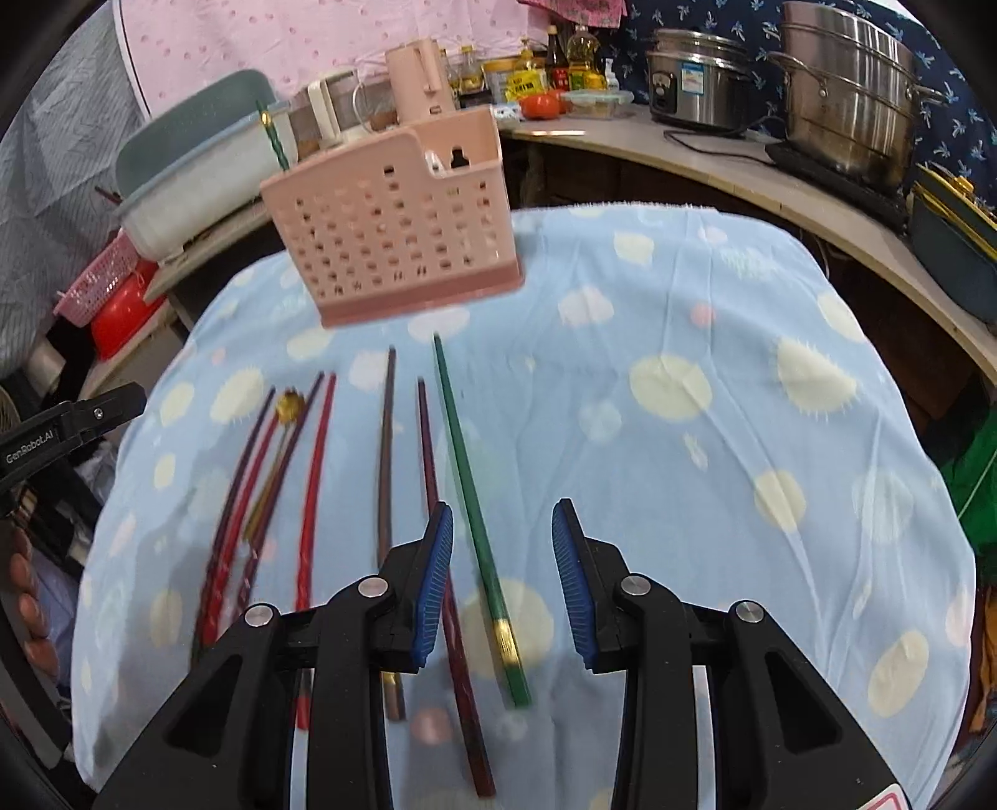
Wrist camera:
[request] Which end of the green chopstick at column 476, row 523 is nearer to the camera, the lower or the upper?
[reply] lower
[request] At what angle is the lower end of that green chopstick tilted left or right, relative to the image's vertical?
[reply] right by 13°
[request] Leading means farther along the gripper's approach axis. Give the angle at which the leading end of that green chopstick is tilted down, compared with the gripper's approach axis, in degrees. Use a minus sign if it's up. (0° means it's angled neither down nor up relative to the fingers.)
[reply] -36
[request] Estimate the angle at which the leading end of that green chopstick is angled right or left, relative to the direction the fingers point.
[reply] left by 17°
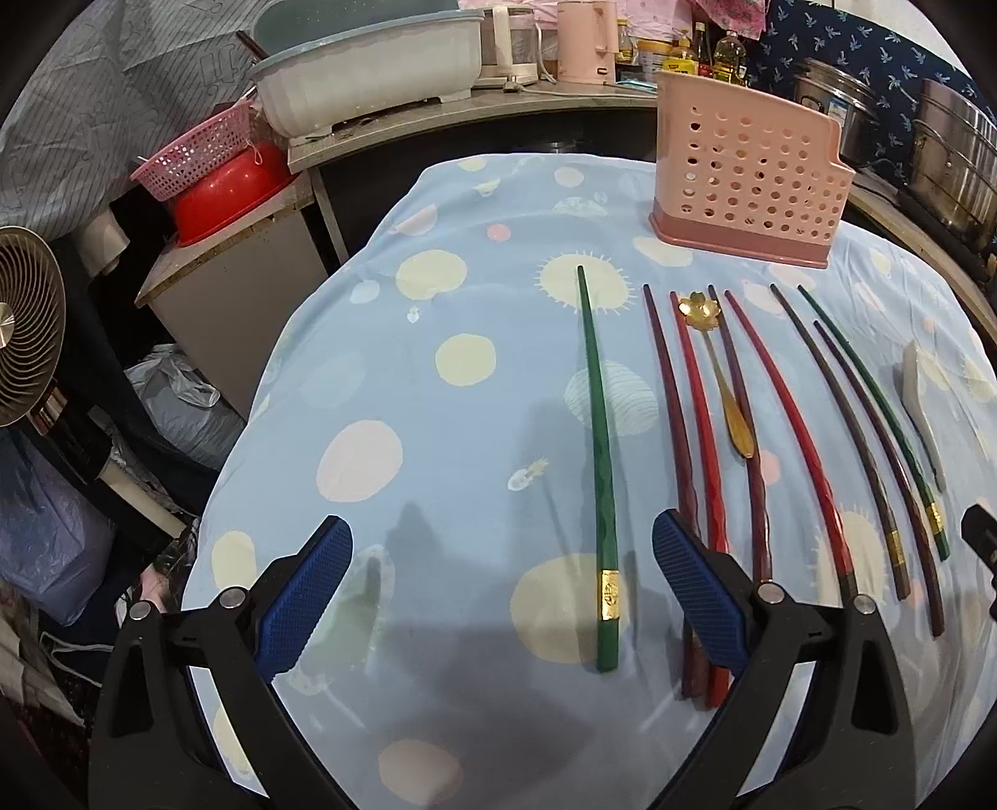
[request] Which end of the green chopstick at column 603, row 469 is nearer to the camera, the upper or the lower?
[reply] lower
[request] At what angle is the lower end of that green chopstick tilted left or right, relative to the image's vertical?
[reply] right by 4°
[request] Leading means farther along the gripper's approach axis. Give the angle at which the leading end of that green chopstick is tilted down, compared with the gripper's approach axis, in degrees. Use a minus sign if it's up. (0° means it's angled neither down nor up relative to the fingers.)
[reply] -38
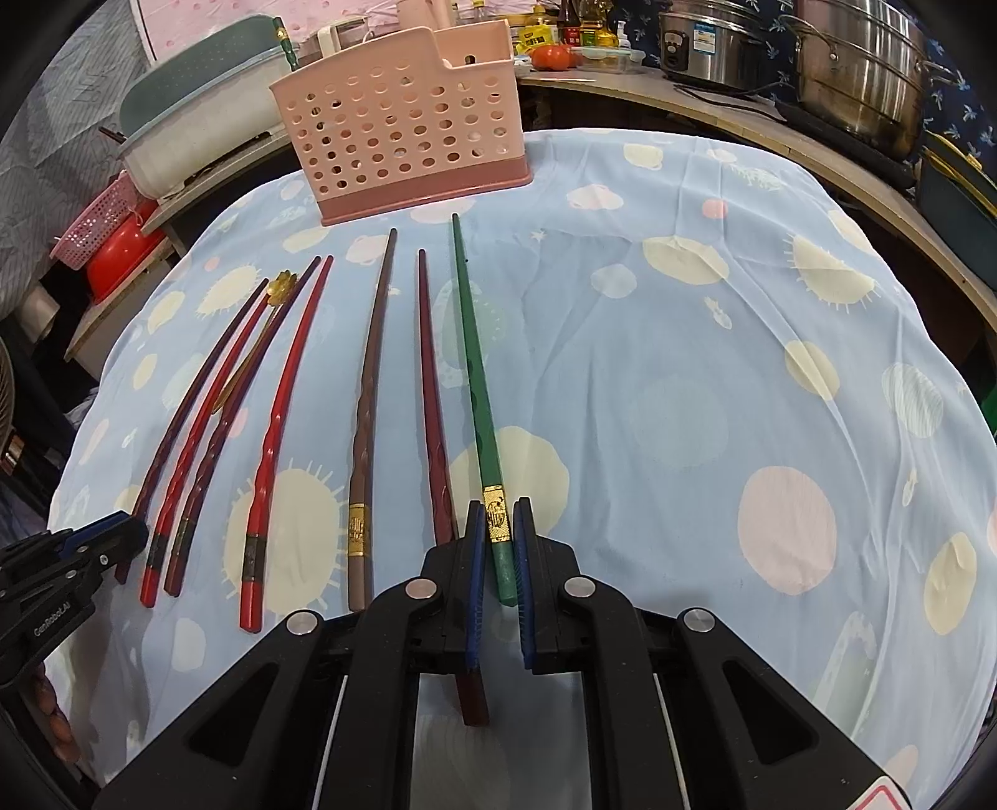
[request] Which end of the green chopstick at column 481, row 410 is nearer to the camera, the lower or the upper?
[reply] lower
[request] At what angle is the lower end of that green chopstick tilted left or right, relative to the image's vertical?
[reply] right by 8°
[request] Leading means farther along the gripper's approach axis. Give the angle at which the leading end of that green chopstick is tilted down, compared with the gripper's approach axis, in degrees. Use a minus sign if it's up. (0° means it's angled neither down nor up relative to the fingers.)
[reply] -40
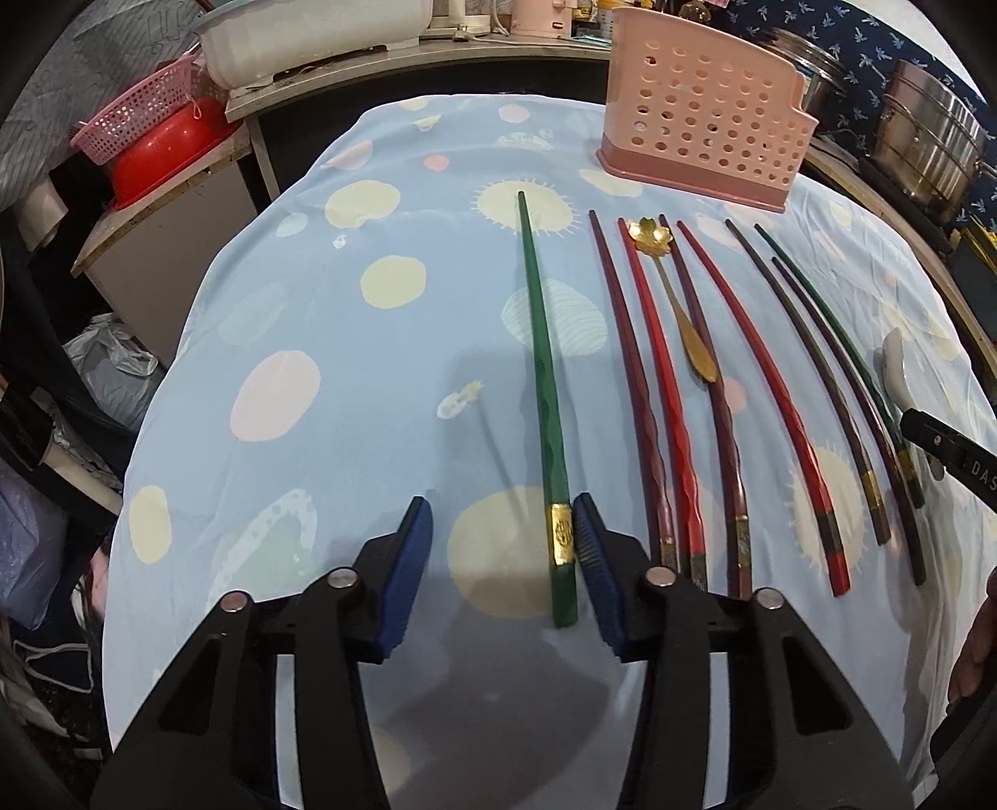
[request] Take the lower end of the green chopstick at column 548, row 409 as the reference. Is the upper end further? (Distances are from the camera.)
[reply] yep
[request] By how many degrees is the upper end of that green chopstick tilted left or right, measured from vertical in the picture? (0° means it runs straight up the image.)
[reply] left by 6°
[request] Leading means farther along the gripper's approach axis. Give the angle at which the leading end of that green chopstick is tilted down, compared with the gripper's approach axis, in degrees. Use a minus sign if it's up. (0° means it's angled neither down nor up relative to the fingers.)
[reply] -44
